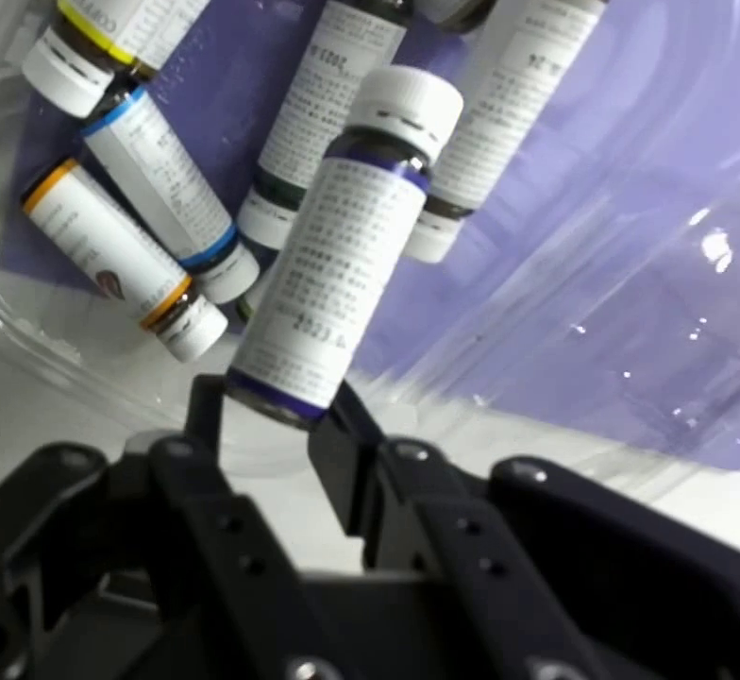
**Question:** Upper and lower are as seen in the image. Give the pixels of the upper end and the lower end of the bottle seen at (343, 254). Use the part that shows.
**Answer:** (426, 72) and (270, 416)

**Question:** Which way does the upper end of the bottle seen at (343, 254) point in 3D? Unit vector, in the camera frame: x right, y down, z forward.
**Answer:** [0.41, -0.91, -0.04]

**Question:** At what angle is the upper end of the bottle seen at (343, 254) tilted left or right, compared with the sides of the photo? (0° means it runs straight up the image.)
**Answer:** 24 degrees right

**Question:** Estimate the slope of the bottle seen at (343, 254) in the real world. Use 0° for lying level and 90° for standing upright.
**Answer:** 19 degrees

